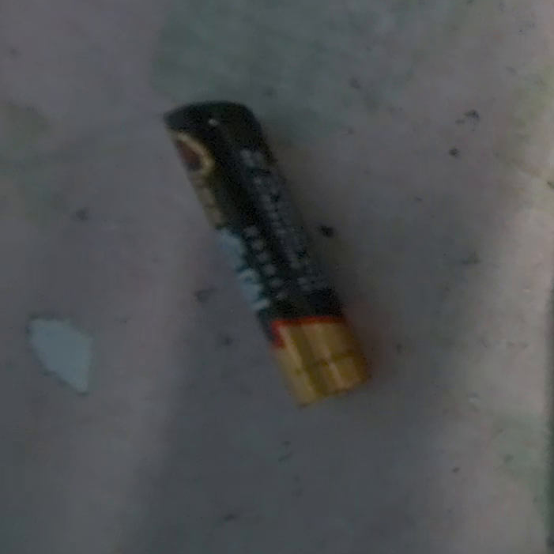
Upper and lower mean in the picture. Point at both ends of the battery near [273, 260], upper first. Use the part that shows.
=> [201, 103] and [334, 396]
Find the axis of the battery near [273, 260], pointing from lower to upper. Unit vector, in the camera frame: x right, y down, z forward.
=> x=-0.33, y=-0.93, z=0.16
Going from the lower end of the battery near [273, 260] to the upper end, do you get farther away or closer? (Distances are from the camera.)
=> farther away
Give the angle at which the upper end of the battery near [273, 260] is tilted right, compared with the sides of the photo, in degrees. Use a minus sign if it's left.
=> -24
